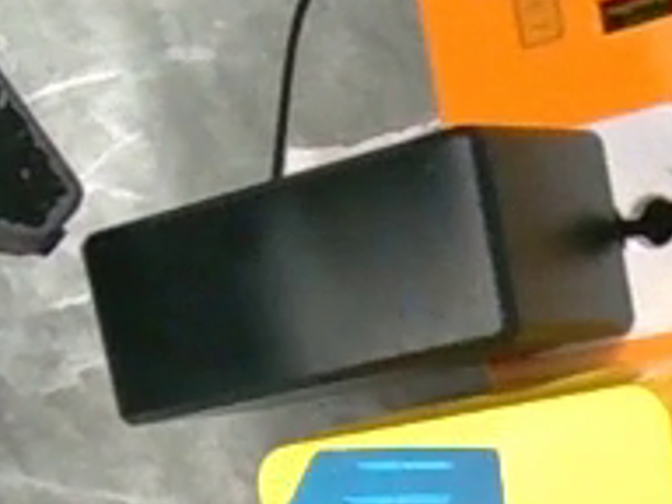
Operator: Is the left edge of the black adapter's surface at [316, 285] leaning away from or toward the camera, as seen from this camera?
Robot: away from the camera
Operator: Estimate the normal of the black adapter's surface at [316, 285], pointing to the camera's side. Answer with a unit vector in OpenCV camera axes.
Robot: [-0.51, 0.00, -0.86]
